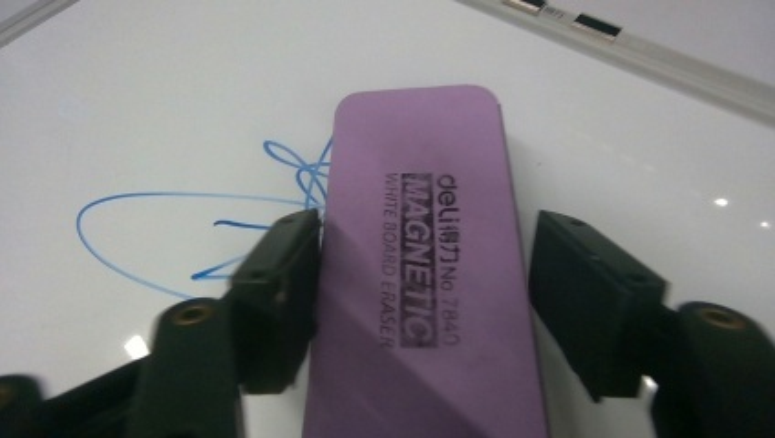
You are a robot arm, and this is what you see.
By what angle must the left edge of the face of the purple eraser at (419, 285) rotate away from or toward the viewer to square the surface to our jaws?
turn it toward the viewer by 7 degrees
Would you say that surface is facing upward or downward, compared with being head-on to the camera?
upward
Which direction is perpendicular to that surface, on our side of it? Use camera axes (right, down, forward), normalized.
(-0.11, -0.40, -0.91)
